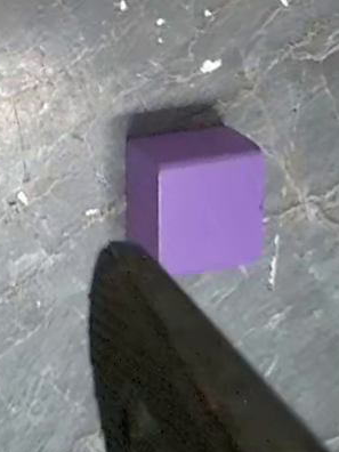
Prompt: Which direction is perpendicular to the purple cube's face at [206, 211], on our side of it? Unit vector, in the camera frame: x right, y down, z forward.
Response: (0.49, 0.44, -0.75)

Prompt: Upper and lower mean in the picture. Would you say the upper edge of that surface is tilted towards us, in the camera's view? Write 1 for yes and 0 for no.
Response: 1

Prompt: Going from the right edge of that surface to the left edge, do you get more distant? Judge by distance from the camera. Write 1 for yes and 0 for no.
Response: 0

